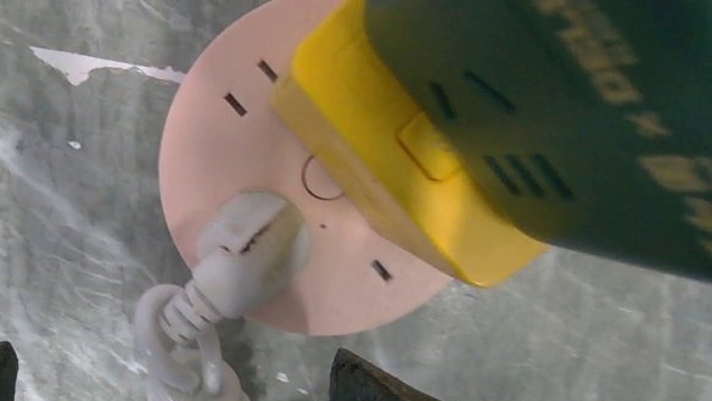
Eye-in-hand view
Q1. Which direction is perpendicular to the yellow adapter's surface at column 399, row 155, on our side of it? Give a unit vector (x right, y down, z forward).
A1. (0.14, 0.11, -0.98)

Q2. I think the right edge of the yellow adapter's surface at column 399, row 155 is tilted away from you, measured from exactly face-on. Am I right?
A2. Yes

